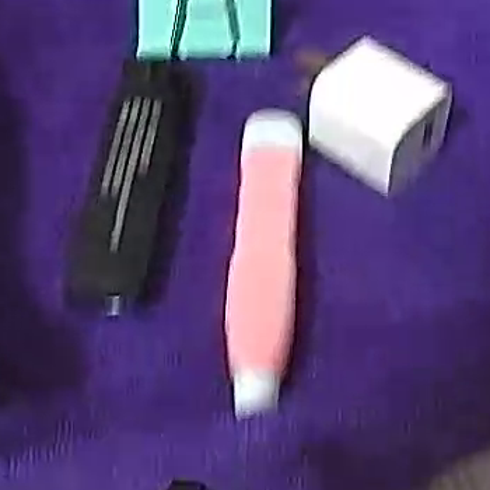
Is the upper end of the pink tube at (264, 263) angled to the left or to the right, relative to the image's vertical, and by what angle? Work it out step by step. Ends: upper (277, 110); lower (254, 417)
Result: 4° right
